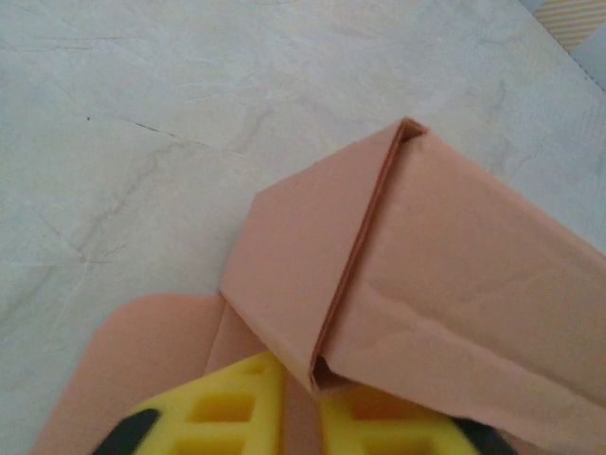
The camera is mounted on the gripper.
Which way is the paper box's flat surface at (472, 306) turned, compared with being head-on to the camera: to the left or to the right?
right
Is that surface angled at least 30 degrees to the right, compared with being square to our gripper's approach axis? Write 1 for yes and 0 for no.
0
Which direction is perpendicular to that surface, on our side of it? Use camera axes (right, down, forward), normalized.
x=0.34, y=0.02, z=-0.94
